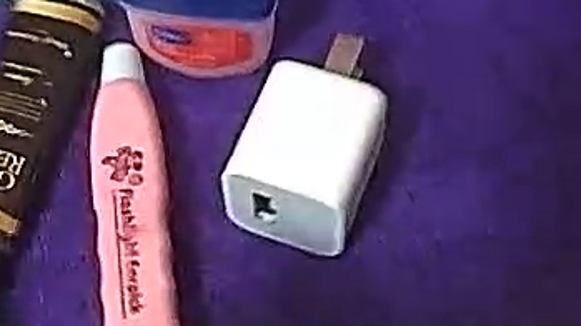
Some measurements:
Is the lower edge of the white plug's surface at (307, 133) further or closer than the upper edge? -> closer
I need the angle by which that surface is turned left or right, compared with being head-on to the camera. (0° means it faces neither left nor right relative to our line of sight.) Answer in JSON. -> {"direction": "left", "degrees": 2}
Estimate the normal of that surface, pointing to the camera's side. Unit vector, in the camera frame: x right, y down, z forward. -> x=-0.04, y=-0.43, z=-0.90
